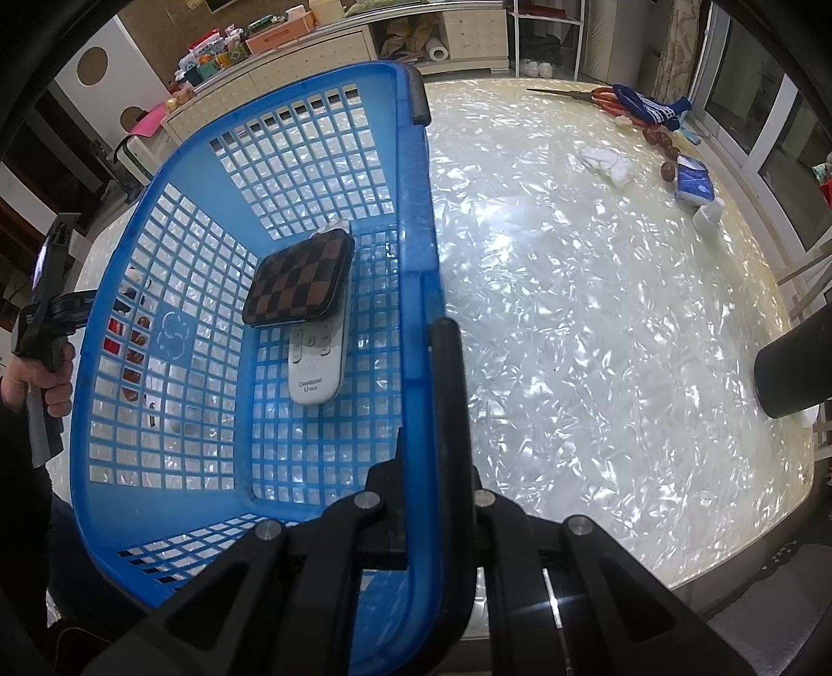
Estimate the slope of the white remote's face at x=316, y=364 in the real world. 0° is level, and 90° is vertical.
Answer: 6°
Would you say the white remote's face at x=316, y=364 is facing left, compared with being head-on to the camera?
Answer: Yes
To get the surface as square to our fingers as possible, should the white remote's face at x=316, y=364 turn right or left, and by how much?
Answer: Turn it right by 16°
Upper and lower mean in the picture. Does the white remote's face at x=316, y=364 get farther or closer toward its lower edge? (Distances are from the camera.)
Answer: Closer
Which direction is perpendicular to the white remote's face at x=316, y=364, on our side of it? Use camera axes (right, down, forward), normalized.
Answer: (-0.25, -0.29, -0.93)
